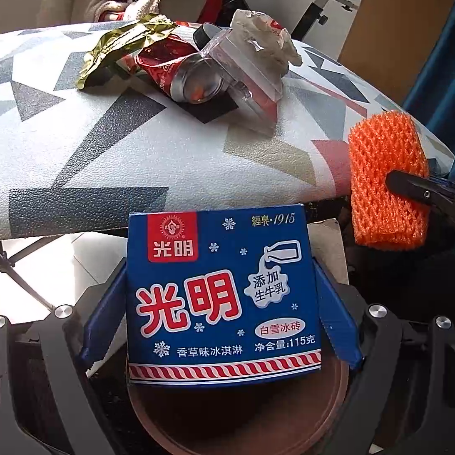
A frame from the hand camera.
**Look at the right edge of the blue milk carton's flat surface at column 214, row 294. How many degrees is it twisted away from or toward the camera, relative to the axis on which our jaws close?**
1° toward the camera

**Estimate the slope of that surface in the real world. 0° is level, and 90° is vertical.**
21°

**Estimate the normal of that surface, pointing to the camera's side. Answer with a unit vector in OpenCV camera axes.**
x=0.03, y=-0.27, z=-0.96

